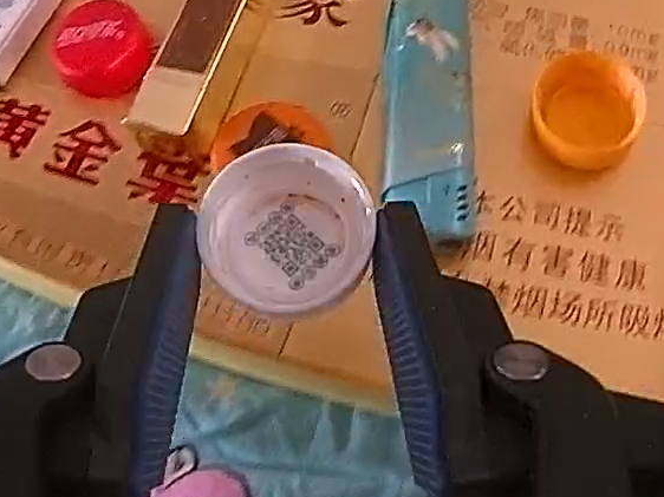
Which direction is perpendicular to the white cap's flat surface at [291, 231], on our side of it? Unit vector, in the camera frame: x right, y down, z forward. (-0.06, -0.22, -0.97)
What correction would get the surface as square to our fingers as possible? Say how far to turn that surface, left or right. Turn it right by 9°.
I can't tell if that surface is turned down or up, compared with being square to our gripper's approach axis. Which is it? Up.
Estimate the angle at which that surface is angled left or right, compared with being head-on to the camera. Left by 7°.
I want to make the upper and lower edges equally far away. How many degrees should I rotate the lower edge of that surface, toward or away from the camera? Turn it away from the camera by 14°.
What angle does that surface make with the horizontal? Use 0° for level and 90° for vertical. 11°.
